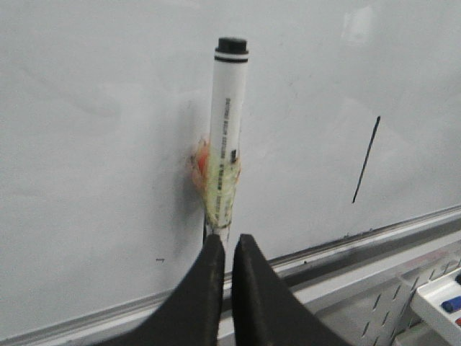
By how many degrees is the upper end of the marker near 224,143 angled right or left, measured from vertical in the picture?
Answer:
Right by 5 degrees
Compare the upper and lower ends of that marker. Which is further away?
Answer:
Lower
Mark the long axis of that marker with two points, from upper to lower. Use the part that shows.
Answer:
234,37 and 215,246
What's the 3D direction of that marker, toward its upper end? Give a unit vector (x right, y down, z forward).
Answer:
[0.09, -0.91, -0.41]
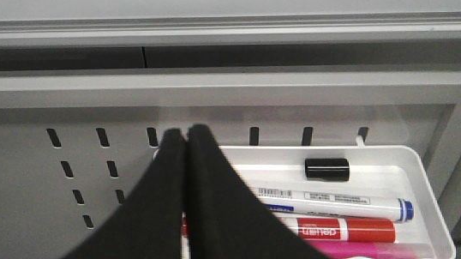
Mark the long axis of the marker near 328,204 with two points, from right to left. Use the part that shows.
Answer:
413,210 and 252,198
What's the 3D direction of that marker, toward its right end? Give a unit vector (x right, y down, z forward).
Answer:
[1.00, 0.04, -0.07]
